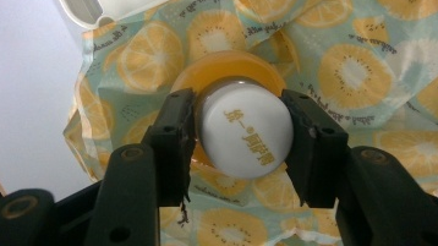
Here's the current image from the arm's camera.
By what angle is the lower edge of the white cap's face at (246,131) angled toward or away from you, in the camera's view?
away by 9°
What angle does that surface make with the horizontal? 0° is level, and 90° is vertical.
4°
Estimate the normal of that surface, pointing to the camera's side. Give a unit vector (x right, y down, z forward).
x=0.06, y=0.12, z=-0.99
